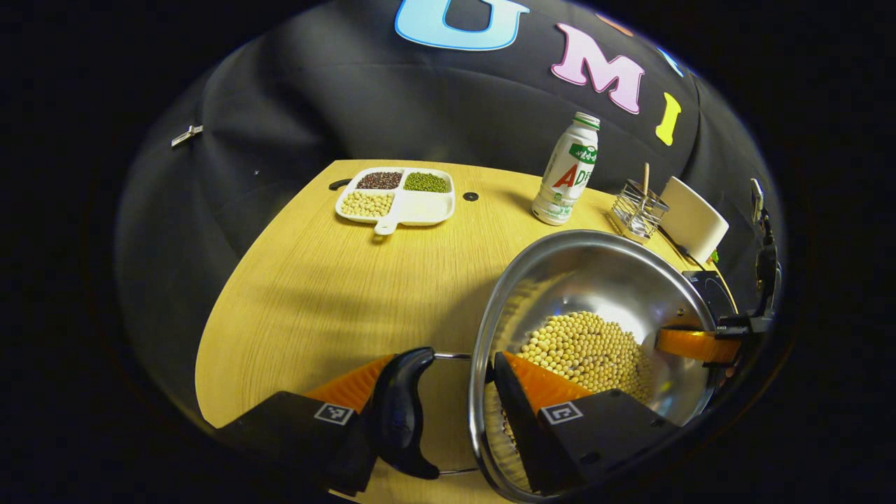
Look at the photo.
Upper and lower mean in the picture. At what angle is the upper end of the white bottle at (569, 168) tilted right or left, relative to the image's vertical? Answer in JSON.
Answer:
{"direction": "right", "degrees": 23}
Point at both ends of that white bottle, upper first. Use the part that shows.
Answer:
(589, 114) and (543, 221)
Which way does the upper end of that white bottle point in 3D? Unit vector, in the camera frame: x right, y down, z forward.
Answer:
[0.17, -0.75, -0.64]
